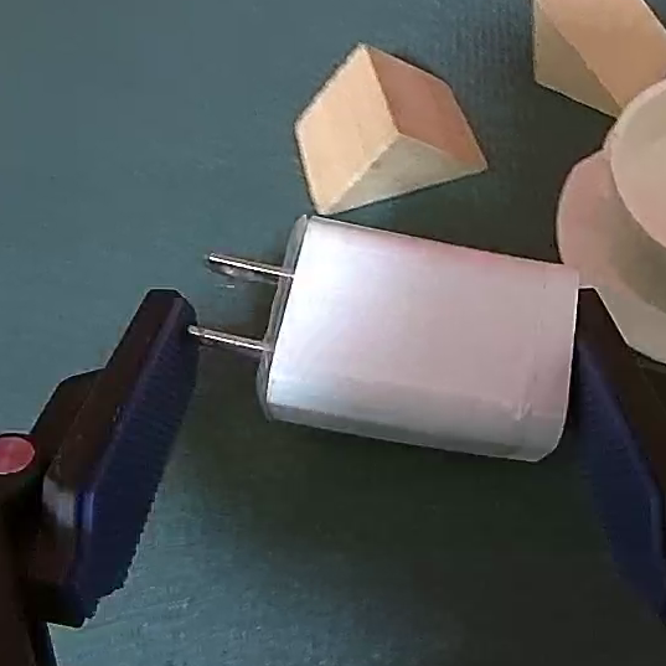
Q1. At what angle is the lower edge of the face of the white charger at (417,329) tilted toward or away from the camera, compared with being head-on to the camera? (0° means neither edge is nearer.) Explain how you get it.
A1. Normal (right, down, forward): x=0.00, y=-0.29, z=-0.96
Result: 17 degrees toward the camera

